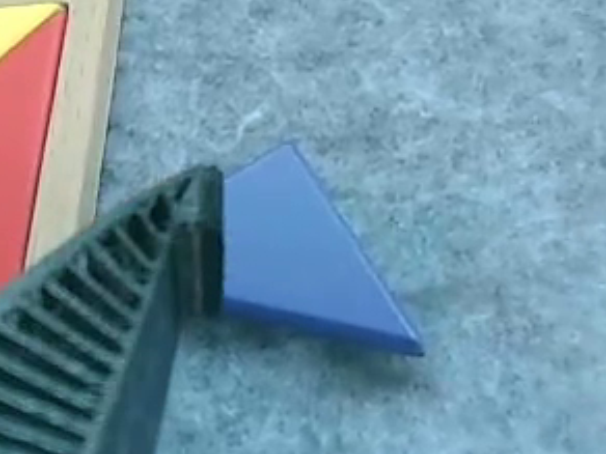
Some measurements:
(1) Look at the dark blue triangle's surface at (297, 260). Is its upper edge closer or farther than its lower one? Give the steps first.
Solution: Normal (right, down, forward): (-0.19, -0.35, -0.92)
Result: Farther
